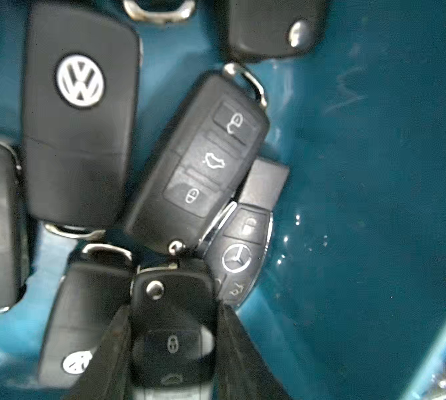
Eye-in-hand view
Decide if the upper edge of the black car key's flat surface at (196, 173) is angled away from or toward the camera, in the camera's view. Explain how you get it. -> Normal (right, down, forward): (0.39, 0.28, -0.88)
Result: toward the camera
